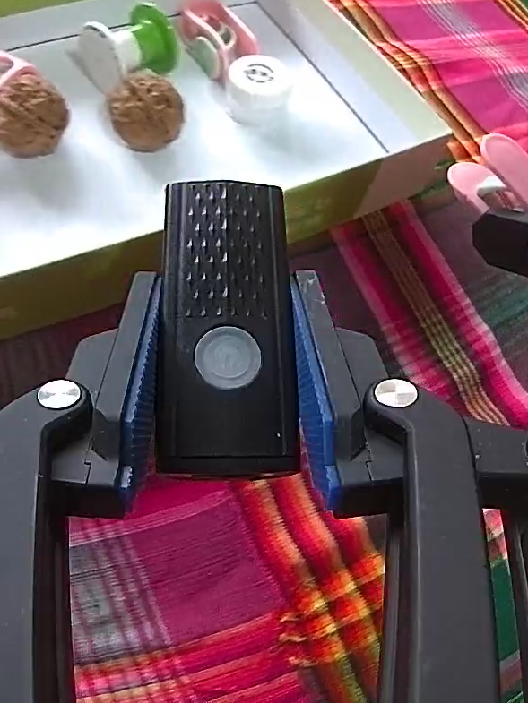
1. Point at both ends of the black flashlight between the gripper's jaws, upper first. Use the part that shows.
(x=227, y=181) and (x=221, y=478)
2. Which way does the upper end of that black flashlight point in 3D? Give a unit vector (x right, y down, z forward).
[-0.01, -0.97, 0.23]
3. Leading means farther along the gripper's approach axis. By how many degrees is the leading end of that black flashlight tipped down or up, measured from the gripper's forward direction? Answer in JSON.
{"direction": "up", "degrees": 40}
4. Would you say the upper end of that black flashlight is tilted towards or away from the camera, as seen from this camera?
away
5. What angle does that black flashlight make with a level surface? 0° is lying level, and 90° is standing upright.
9°
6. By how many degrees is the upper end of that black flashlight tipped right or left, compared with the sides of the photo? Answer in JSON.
{"direction": "right", "degrees": 1}
